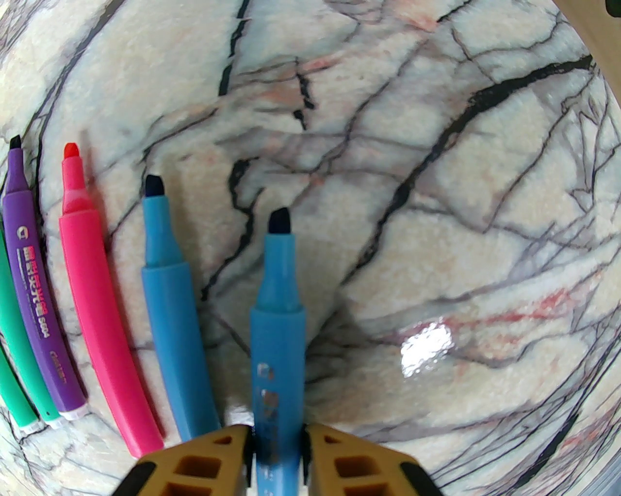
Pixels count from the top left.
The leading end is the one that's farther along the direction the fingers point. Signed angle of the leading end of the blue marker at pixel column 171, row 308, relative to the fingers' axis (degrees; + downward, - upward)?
-68
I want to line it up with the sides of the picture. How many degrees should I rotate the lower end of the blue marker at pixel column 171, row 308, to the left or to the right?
turn it 11 degrees to the left
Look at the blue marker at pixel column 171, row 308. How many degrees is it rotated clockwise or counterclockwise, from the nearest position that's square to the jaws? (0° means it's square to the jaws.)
7 degrees counterclockwise
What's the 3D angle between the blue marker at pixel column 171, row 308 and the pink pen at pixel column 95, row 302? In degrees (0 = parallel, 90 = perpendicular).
3 degrees
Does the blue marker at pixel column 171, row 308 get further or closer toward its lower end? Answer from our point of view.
further
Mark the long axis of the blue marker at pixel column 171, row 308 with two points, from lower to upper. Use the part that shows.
column 204, row 437 and column 152, row 174
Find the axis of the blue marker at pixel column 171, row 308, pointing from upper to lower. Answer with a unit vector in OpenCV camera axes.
[0.12, 0.99, 0.09]
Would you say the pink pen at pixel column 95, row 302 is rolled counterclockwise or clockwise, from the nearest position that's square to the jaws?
counterclockwise
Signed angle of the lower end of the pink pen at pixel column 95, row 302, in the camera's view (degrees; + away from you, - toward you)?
10
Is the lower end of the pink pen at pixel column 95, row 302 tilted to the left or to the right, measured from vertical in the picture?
to the right
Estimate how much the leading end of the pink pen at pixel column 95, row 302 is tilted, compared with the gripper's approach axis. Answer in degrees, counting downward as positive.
-68
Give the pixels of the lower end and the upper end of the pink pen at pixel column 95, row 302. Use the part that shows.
column 152, row 453 and column 72, row 142
